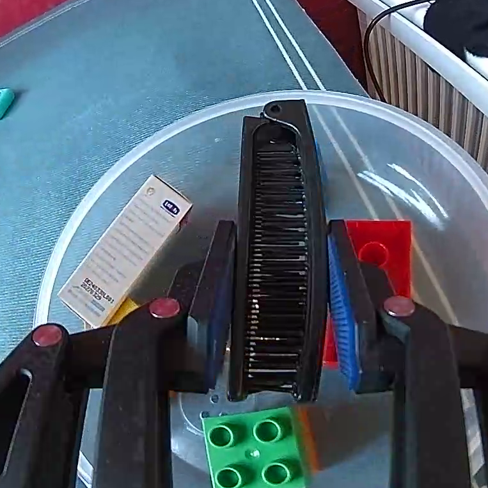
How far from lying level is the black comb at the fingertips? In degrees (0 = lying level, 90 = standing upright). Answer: 6 degrees
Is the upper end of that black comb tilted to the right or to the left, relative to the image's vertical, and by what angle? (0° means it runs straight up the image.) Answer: 2 degrees to the right
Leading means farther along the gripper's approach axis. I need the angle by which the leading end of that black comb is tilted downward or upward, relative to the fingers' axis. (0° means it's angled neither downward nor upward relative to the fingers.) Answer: 38 degrees upward
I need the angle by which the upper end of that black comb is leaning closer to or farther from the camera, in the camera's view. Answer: 23 degrees farther from the camera
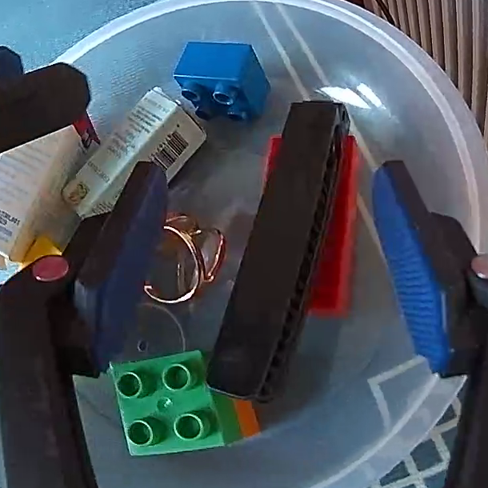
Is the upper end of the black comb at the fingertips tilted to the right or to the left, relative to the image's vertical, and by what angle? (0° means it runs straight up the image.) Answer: 15 degrees to the right
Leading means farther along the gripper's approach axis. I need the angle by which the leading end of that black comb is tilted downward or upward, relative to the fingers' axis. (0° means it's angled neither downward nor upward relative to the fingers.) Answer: 29 degrees upward
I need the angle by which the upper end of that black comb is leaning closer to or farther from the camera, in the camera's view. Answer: 25 degrees farther from the camera
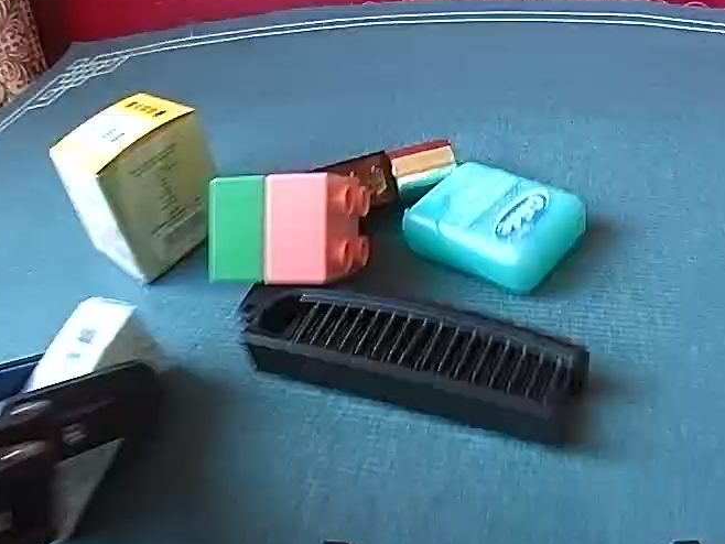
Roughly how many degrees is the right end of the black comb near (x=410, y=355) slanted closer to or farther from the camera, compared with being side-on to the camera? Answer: 24 degrees closer to the camera
